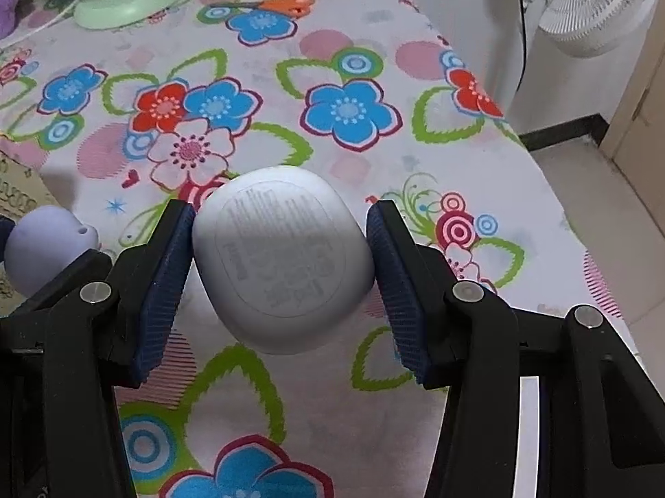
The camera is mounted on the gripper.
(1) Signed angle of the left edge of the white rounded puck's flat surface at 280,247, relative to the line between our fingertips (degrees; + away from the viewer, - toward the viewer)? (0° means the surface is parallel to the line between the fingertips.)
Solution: 5
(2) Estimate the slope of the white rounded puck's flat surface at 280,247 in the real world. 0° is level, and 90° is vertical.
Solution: 11 degrees
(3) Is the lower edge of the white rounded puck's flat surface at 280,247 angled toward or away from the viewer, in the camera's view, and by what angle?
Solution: 18 degrees toward
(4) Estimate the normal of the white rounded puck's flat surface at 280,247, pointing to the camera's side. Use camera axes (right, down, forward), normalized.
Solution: [0.03, -0.30, -0.95]
